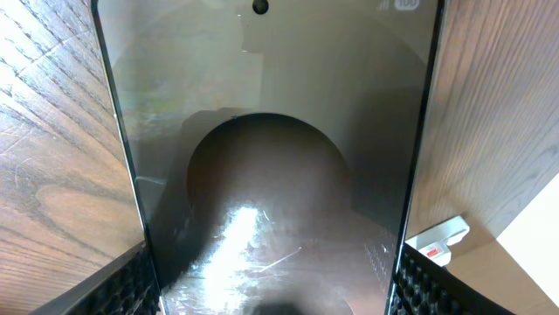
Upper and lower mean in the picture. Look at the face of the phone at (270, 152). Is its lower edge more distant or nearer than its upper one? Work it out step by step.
Normal (right, down, forward): x=-0.03, y=0.34, z=-0.94
Result: more distant
